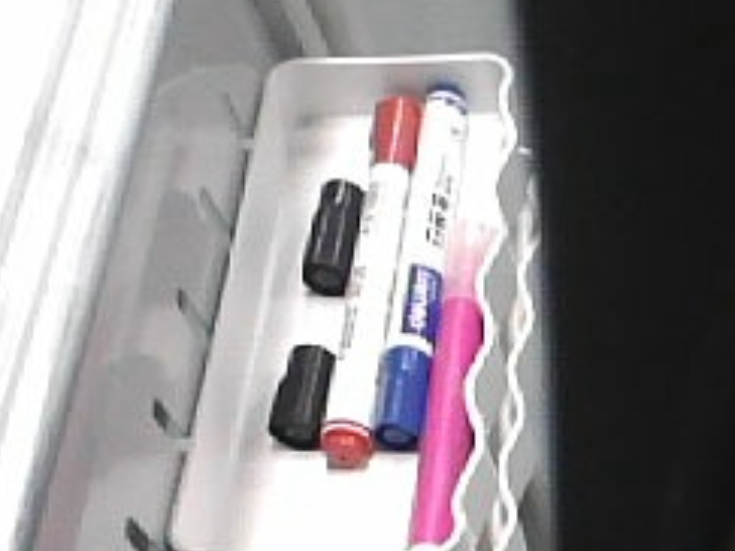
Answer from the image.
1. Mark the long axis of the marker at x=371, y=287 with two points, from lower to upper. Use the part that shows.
x=340, y=469 and x=403, y=95
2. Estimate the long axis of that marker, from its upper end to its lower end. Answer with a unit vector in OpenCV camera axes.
[-0.15, 0.76, -0.64]
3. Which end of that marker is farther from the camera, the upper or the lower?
the upper end
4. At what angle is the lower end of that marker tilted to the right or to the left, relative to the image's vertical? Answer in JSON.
{"direction": "left", "degrees": 9}
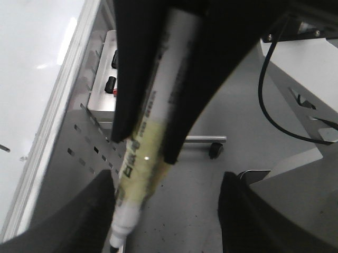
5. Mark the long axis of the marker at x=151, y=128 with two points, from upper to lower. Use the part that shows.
x=186, y=11 and x=114, y=252
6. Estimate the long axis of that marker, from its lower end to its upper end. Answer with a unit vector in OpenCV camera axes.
[0.28, -0.89, -0.37]
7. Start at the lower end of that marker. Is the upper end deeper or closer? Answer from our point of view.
closer
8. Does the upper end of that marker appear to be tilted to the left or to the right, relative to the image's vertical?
right
